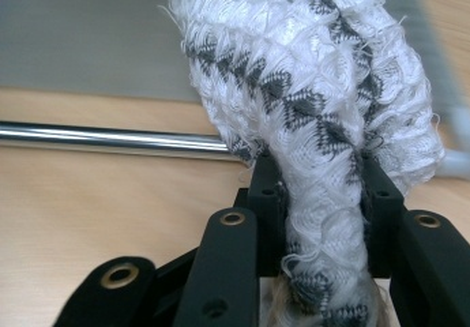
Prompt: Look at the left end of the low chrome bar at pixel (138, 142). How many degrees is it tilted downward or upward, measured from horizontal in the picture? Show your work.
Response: Ends: left (0, 132); right (238, 150)
Result: 4 deg upward

